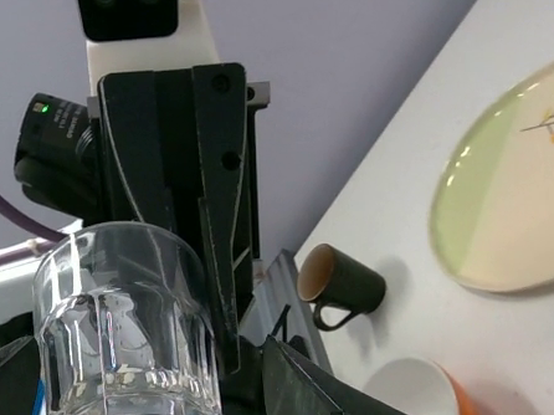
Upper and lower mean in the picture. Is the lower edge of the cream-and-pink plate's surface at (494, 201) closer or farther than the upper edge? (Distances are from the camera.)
closer
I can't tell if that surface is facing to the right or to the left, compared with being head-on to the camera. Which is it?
left
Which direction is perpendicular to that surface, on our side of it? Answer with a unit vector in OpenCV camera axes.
[-0.85, -0.38, -0.37]
